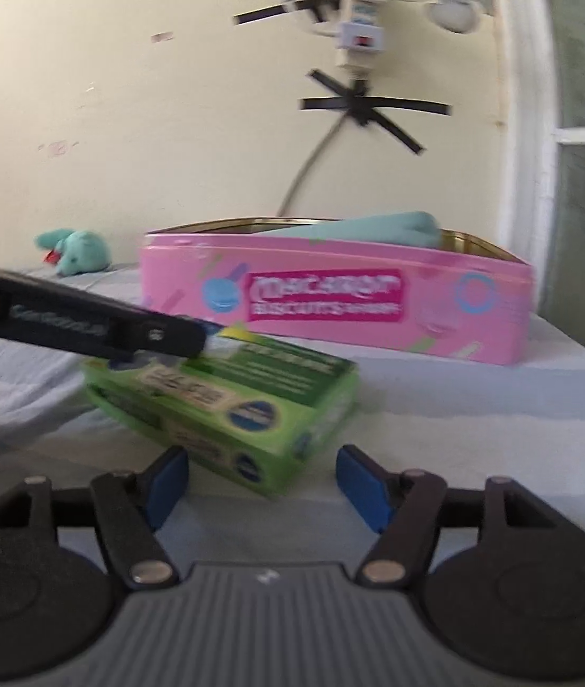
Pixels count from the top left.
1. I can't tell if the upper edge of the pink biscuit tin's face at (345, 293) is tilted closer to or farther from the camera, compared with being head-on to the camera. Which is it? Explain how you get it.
Normal (right, down, forward): (-0.25, 0.34, -0.91)
Result: Closer to the camera.
